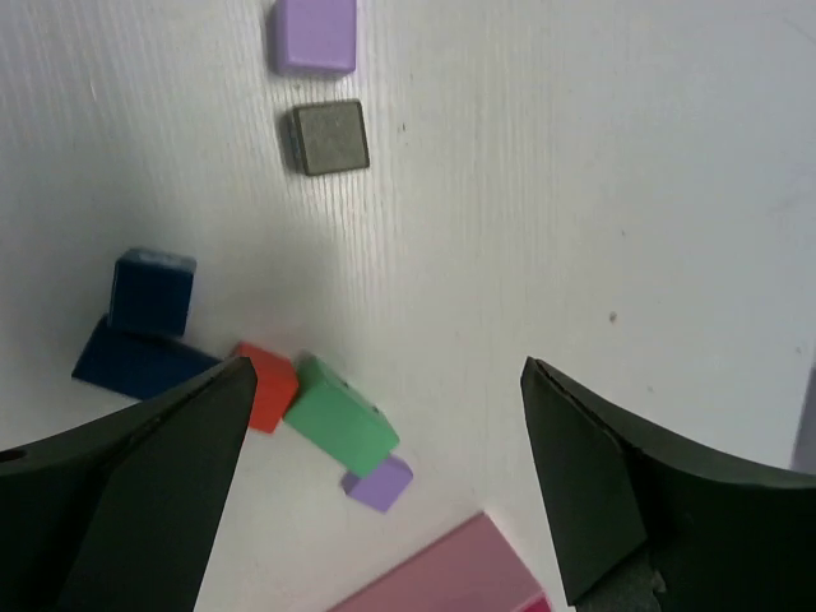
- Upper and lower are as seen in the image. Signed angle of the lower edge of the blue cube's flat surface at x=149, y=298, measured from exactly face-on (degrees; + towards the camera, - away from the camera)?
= -15
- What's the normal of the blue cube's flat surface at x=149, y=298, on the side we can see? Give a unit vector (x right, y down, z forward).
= (0.32, 0.28, -0.91)
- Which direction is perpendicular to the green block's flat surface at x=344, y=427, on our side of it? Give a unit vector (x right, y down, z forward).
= (0.34, 0.26, -0.90)
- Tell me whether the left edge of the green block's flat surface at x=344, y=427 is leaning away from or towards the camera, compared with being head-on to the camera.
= towards
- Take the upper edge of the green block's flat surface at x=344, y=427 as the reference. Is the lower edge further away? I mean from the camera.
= yes
